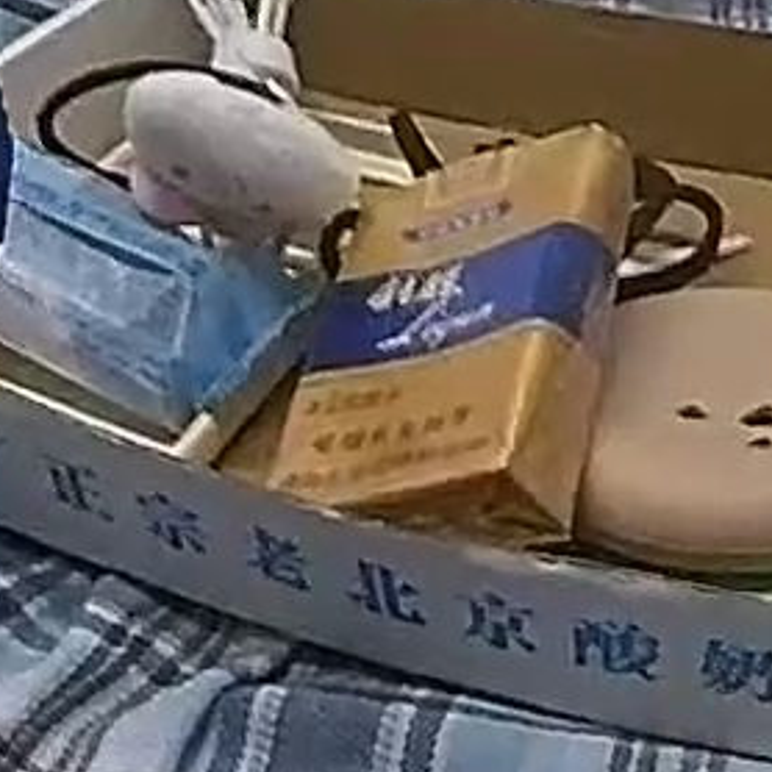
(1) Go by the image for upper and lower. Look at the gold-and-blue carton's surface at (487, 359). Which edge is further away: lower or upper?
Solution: the upper edge
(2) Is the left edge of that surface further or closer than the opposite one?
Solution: further
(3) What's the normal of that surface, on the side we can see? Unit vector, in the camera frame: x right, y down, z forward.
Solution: x=-0.56, y=-0.63, z=-0.55
